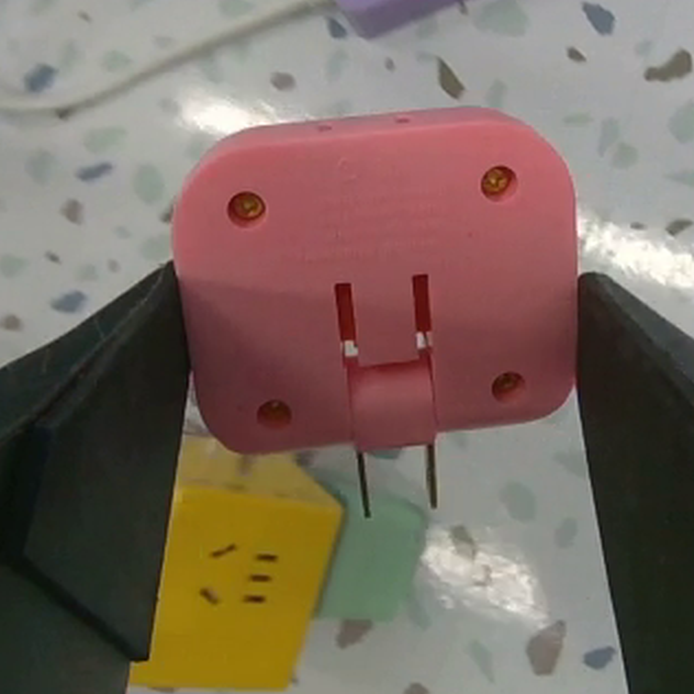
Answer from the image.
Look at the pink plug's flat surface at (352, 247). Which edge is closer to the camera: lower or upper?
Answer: upper
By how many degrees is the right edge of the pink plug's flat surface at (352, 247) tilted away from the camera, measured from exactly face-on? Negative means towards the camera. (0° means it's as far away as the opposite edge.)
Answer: 1
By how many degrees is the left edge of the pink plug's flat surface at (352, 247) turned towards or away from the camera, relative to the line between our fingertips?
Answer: 3 degrees towards
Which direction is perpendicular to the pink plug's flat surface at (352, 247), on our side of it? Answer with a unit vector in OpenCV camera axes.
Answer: x=0.01, y=0.47, z=-0.88
